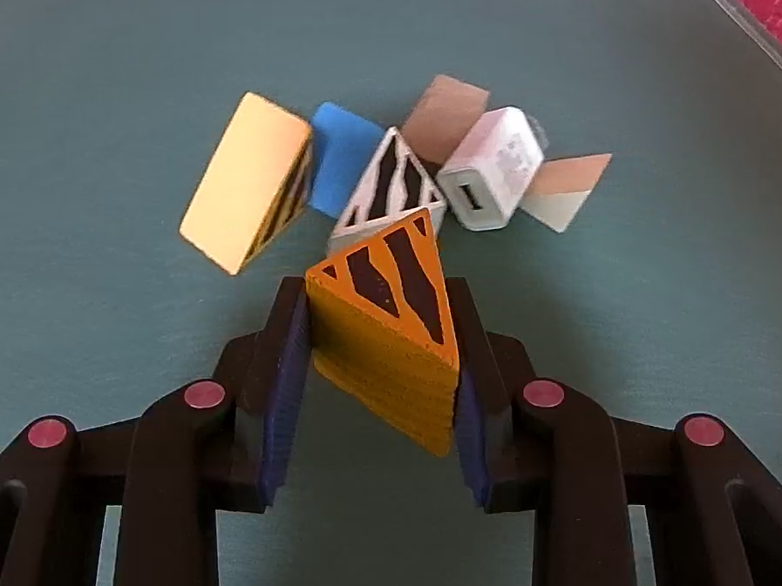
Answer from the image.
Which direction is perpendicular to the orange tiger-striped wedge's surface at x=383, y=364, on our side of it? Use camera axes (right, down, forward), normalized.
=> (-0.62, 0.51, -0.60)
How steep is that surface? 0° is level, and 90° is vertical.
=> 81°
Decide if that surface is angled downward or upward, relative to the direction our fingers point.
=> Downward
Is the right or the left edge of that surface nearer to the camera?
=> The right edge
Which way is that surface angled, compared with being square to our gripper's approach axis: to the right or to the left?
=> To the left
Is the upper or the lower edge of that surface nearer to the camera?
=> The upper edge
